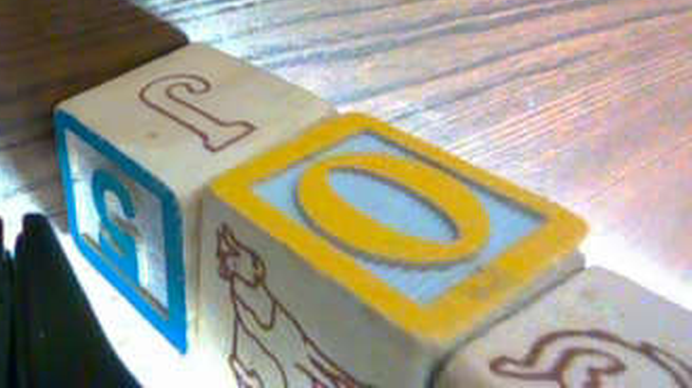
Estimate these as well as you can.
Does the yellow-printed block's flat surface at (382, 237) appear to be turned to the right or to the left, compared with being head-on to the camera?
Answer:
right
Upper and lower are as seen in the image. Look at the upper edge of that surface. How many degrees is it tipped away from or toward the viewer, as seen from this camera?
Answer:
away by 48 degrees
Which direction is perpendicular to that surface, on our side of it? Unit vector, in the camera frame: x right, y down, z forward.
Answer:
[0.13, -0.77, -0.62]
